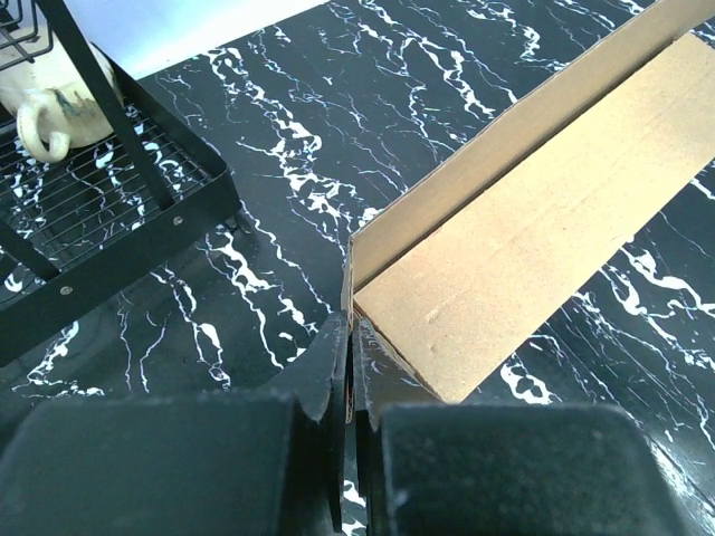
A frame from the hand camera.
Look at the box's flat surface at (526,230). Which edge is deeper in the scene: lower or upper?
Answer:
Upper
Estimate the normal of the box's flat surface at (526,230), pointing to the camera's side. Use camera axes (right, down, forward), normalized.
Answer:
x=0.02, y=-0.36, z=-0.93
